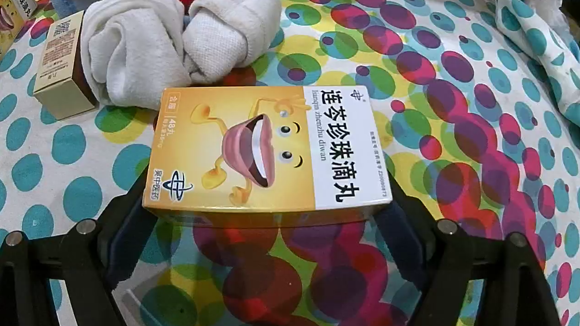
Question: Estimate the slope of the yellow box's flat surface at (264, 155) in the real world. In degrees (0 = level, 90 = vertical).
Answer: 1°.

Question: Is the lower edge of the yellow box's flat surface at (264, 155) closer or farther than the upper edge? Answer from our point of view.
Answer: Closer.

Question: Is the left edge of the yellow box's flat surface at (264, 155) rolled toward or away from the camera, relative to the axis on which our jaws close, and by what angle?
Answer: Toward the camera by 1°.

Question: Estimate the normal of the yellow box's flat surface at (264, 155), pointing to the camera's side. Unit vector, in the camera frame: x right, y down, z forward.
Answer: x=0.09, y=-0.36, z=-0.93

